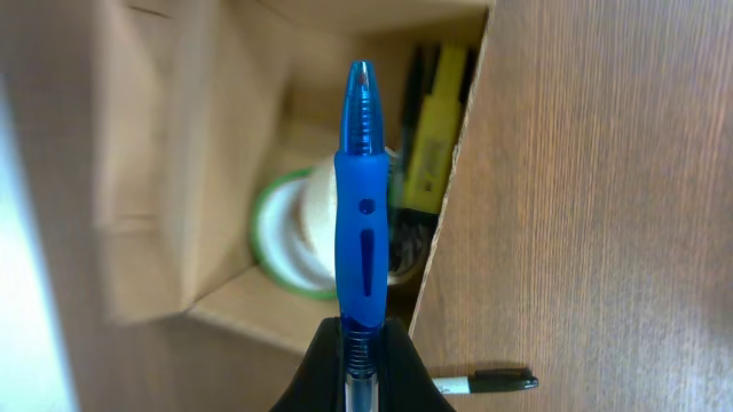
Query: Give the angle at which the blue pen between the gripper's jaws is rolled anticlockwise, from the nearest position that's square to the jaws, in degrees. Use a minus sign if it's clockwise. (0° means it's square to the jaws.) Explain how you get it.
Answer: Ends: upper x=363, y=61; lower x=362, y=411
Axis, lower to upper (right, down, forward): x=0.01, y=-0.99, z=-0.15
Fingers: x=0.01, y=-0.44, z=0.90
Result: 0
